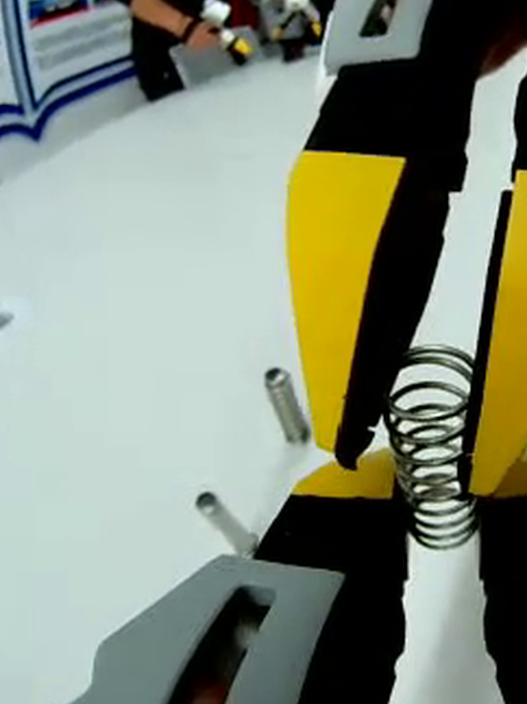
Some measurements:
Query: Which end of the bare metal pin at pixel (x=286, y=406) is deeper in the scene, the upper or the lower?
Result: The lower end
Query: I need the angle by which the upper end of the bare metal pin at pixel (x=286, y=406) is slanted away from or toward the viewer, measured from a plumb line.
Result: 0°
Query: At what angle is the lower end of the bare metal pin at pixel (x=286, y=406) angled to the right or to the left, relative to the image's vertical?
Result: 22° to the right
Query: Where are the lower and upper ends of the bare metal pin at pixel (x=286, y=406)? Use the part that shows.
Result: (x=302, y=444) and (x=272, y=369)
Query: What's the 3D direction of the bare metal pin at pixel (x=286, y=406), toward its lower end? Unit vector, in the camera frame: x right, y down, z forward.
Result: x=0.25, y=0.70, z=0.67
